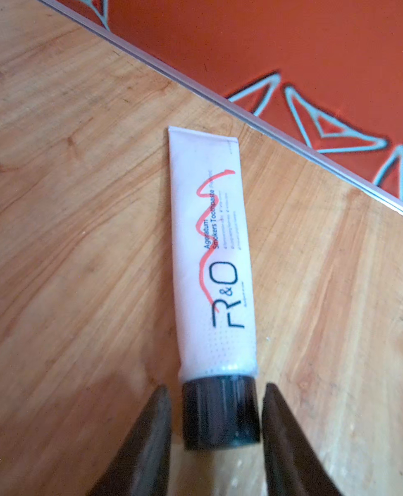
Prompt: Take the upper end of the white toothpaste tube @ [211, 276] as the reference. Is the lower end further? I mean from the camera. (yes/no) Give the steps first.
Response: Ends: lower [224, 447]; upper [200, 124]
Axis, upper to lower (right, down, forward): (0.05, 0.80, -0.59)
Result: no

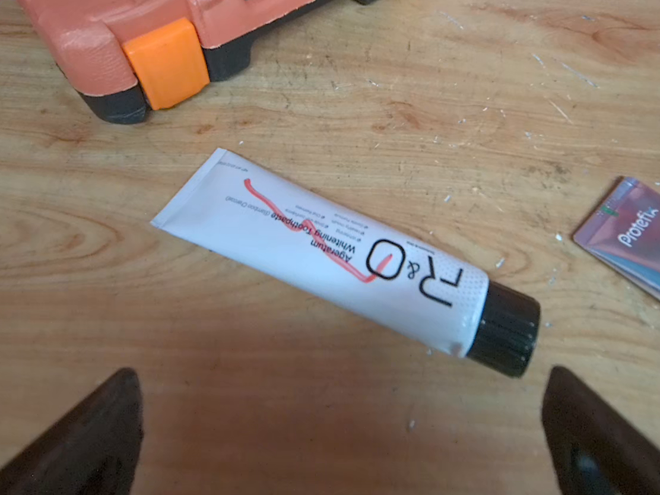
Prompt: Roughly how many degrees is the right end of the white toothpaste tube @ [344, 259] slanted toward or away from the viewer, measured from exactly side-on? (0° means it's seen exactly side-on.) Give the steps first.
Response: Ends: right [534, 347]; left [172, 179]
Axis, left to right (right, down, forward): (0.87, 0.36, -0.34)
Result: 22° toward

